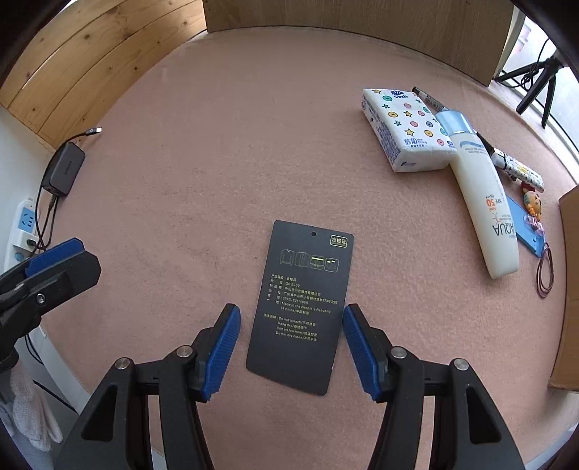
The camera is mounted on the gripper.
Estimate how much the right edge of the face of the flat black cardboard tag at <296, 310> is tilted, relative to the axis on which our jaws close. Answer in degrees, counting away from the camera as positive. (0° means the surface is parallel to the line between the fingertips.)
-4
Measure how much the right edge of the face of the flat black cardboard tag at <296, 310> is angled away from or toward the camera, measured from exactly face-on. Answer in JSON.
{"direction": "toward", "degrees": 2}
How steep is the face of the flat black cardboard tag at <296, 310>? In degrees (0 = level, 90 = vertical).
1°.
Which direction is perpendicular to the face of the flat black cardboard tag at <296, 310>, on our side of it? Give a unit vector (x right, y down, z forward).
[-0.08, -0.31, -0.95]
